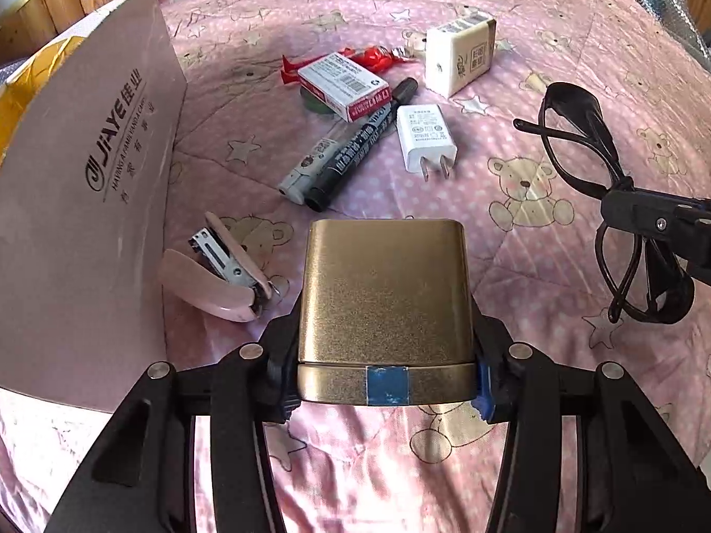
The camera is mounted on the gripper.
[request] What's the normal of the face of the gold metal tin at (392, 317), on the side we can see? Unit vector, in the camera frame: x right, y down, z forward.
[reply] (-0.05, -0.28, -0.96)
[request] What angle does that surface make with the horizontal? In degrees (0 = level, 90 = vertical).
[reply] 7°
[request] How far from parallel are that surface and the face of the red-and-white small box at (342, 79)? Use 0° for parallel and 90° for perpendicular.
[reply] 8°
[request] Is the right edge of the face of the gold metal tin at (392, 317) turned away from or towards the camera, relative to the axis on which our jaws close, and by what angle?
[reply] away by 1°
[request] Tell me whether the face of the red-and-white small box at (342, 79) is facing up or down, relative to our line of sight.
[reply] up
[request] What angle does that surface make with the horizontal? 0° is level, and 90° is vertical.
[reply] 4°
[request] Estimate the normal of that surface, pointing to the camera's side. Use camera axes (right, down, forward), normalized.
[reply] (-0.15, -0.37, -0.92)
